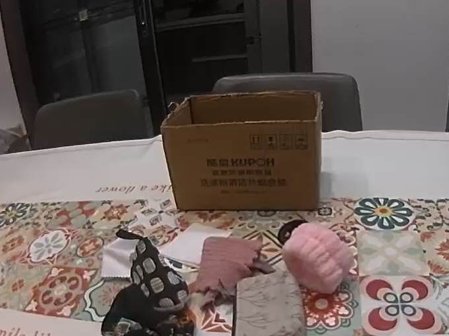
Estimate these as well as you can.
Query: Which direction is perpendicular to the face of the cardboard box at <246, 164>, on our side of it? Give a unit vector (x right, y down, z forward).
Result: (-0.23, 0.49, -0.84)
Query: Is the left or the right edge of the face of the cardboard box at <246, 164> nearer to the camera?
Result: Right.
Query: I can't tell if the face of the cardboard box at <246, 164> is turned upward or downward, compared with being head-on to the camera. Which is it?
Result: Down.
